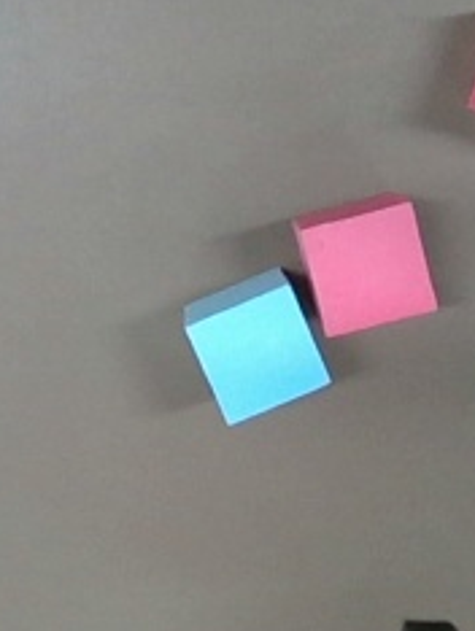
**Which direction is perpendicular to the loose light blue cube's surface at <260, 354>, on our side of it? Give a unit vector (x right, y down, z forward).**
[0.05, 0.20, -0.98]

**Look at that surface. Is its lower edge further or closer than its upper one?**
Further.

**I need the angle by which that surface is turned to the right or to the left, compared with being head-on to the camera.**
Right by 4°.

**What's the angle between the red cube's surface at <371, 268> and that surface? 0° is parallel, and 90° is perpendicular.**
1°.

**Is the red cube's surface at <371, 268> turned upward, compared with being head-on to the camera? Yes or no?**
No.

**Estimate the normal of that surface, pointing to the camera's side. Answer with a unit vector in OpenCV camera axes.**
[0.04, 0.18, -0.98]

